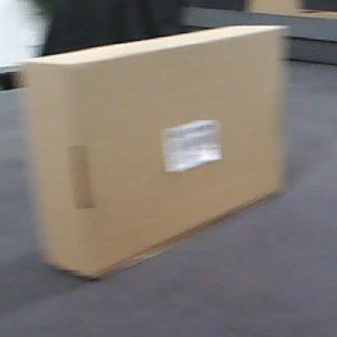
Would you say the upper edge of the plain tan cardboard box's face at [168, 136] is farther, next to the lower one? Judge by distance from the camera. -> no
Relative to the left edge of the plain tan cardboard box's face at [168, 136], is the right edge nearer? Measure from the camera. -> no
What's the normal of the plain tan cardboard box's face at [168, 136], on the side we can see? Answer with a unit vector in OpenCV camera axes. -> [0.71, 0.23, -0.67]
